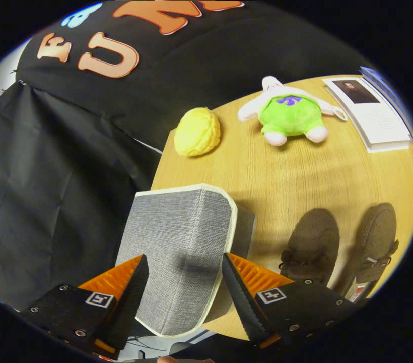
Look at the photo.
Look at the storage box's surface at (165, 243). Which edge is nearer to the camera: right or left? Right
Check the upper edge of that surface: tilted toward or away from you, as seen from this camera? Away
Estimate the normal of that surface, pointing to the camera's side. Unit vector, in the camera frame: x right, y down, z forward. [-0.64, -0.37, -0.67]
